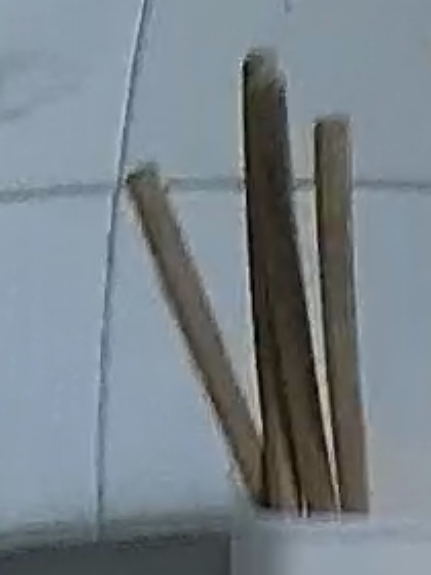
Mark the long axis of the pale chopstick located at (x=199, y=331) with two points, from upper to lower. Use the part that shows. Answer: (x=137, y=165) and (x=268, y=497)
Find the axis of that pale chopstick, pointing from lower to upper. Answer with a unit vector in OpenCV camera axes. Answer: [-0.36, -0.85, -0.39]
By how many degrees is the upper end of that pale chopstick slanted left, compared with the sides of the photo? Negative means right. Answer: 21
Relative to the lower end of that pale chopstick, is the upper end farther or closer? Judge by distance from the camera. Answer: Closer.
